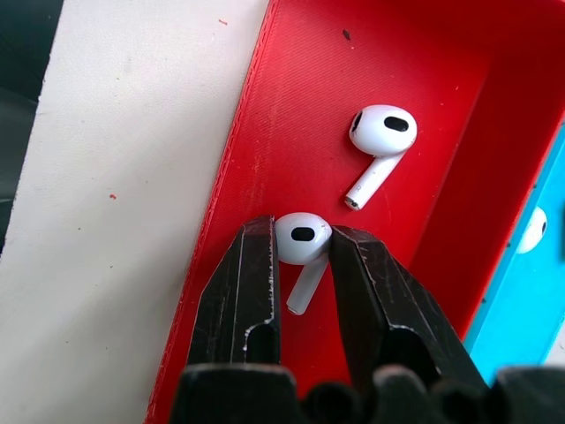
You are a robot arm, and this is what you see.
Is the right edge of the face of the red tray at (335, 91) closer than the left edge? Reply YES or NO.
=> NO
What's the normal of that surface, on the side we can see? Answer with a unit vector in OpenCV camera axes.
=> x=0.21, y=0.21, z=-0.96
